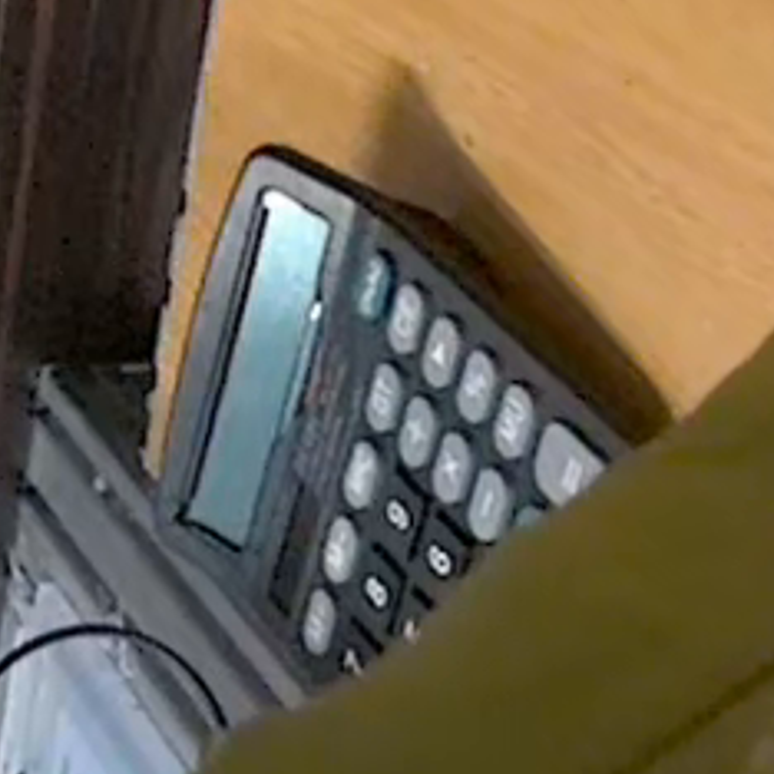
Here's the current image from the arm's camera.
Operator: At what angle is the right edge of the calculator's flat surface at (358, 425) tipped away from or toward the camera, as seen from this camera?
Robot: Toward by 53°
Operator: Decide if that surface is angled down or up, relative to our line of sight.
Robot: Down
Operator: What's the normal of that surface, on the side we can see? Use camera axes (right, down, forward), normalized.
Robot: x=-0.79, y=0.10, z=-0.61
